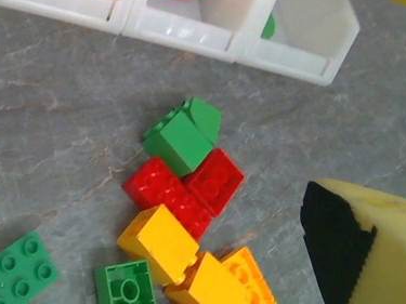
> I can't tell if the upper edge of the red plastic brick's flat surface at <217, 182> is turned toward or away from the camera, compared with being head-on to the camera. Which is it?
away
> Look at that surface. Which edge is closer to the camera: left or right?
the left edge
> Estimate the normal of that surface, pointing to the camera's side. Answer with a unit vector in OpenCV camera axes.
(0.58, -0.20, -0.79)
